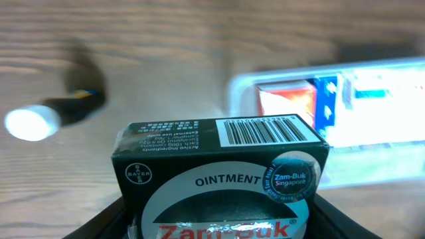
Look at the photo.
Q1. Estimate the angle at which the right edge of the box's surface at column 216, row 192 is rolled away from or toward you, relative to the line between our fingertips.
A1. away by 3°

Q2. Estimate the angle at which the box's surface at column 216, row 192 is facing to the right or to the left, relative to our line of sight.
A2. right by 4°

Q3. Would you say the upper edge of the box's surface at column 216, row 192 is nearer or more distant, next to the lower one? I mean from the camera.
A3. nearer

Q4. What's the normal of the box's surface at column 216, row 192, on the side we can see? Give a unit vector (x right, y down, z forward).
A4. x=0.04, y=0.36, z=-0.93

